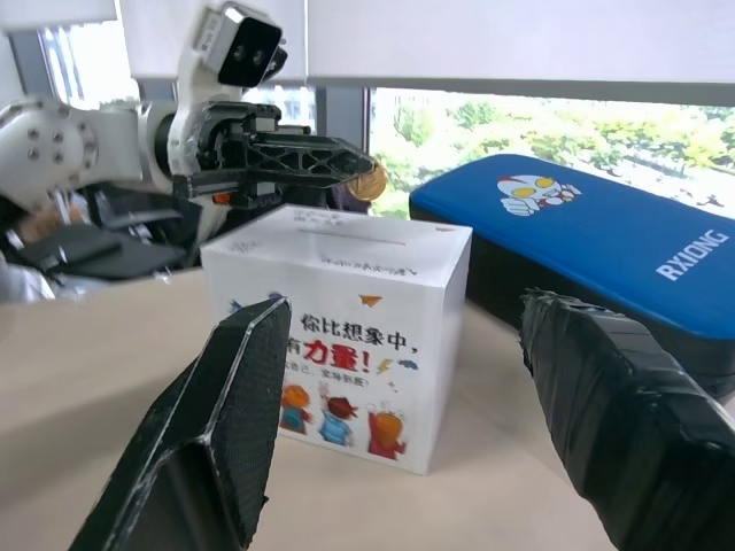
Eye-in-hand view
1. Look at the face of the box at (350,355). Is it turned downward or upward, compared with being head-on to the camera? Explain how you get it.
Normal (right, down, forward): [-0.34, 0.32, -0.88]
Result: downward
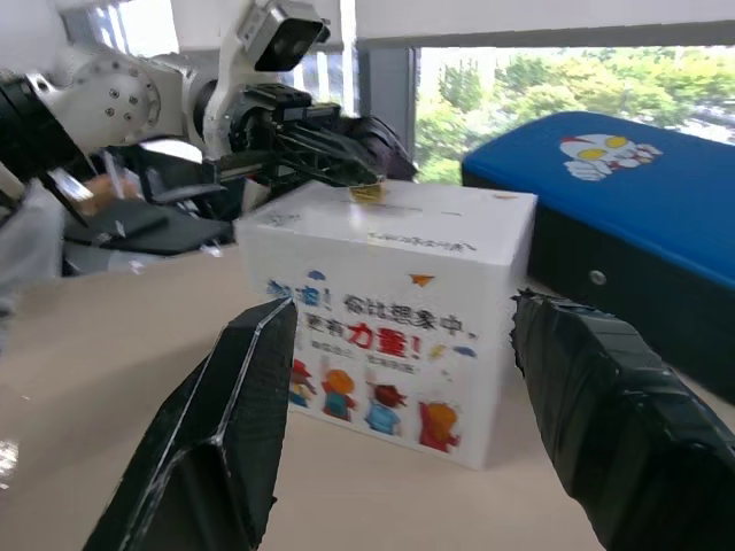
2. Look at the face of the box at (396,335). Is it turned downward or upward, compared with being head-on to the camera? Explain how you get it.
Normal (right, down, forward): [-0.42, 0.37, -0.83]
Result: downward
